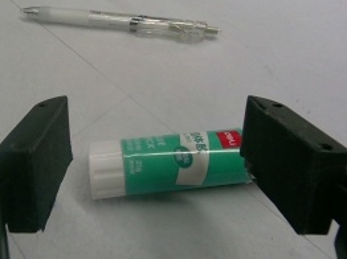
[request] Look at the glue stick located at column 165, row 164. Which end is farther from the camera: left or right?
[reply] Right.
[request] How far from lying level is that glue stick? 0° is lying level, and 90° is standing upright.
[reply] 0 degrees.
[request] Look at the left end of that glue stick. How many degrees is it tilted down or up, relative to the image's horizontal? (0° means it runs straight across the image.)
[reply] 7 degrees down.
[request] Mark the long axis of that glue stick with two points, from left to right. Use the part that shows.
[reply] column 89, row 173 and column 246, row 155
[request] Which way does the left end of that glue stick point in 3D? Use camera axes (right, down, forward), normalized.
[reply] (-0.96, 0.11, -0.24)
